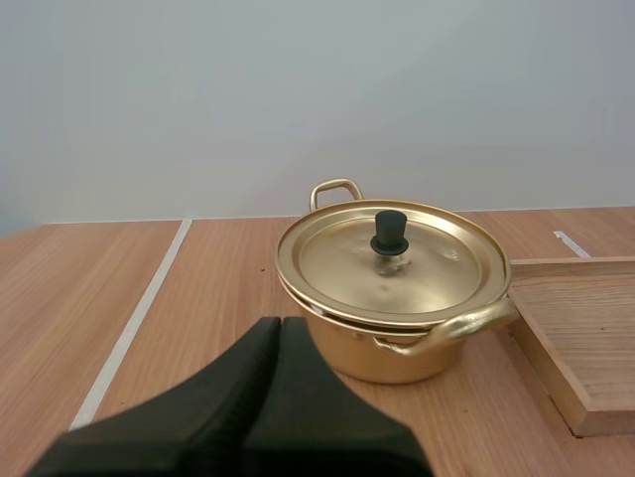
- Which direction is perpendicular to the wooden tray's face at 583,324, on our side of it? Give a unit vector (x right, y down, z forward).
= [-0.02, -0.86, -0.51]
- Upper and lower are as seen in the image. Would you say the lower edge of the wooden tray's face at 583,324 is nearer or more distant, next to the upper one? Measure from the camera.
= nearer
